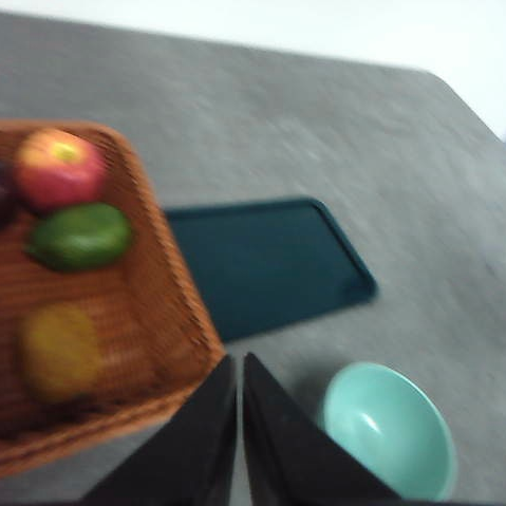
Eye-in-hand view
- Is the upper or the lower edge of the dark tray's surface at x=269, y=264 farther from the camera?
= upper
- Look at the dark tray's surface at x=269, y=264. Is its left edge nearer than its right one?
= yes
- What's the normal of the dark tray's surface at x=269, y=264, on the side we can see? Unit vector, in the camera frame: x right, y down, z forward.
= [0.40, -0.60, -0.69]
